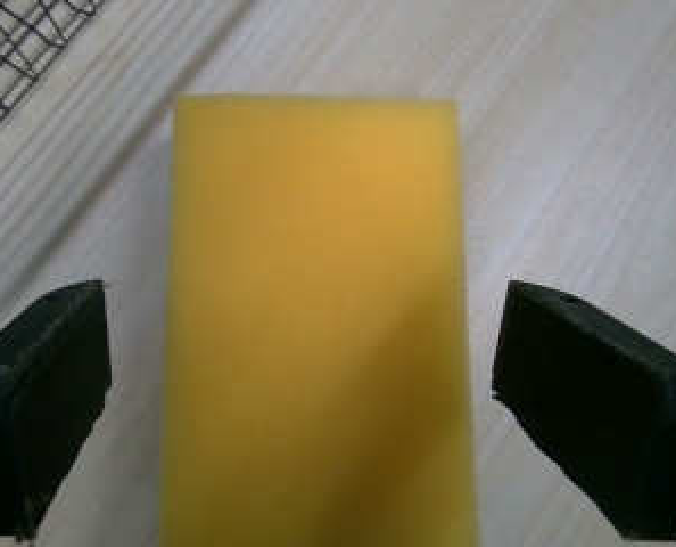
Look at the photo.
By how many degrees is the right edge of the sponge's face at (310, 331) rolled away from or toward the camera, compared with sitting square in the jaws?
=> away from the camera by 1°
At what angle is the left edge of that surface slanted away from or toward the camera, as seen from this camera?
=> toward the camera by 7°
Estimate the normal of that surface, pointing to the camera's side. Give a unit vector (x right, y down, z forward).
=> [0.17, -0.14, -0.98]
